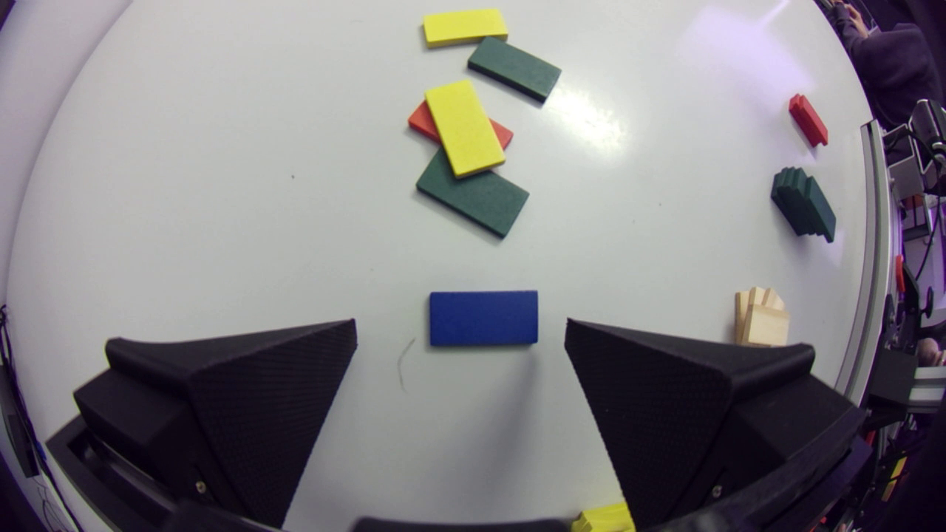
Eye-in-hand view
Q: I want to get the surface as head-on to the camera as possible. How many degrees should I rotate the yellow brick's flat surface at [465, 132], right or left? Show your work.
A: Normal (right, down, forward): [0.06, -0.07, -1.00]
Result: Turn it left by 2 deg.
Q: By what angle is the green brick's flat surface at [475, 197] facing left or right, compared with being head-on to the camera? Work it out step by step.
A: Normal (right, down, forward): [0.07, -0.06, -1.00]
Result: Right by 4 deg.
